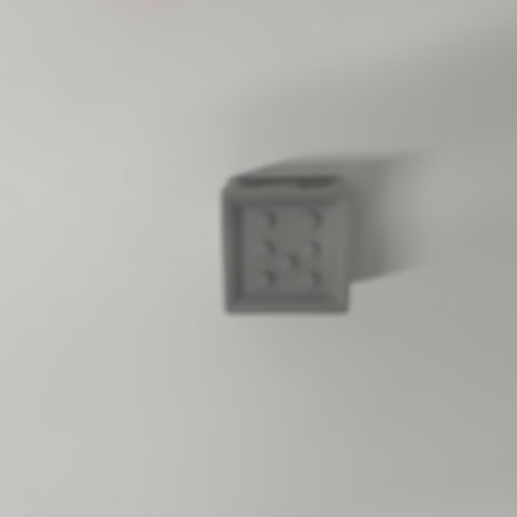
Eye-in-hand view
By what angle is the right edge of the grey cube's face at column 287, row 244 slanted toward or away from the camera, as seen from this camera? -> 0 degrees
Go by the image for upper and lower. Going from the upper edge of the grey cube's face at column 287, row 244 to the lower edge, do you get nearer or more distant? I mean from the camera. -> more distant
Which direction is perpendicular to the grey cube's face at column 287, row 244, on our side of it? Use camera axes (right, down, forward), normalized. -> [-0.03, 0.23, -0.97]
